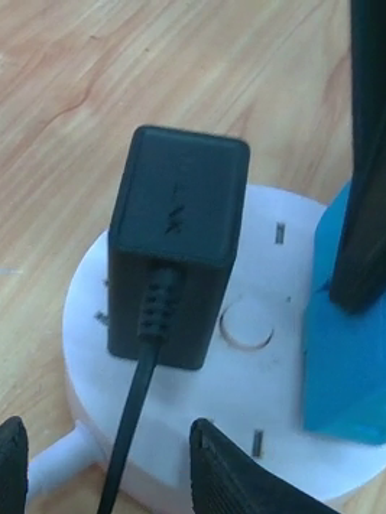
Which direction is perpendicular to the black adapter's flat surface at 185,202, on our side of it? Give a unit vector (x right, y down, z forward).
[0.13, -0.55, -0.82]
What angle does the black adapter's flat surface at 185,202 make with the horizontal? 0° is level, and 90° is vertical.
3 degrees
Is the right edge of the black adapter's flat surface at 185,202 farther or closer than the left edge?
Farther
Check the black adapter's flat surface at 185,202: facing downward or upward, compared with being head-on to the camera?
Up
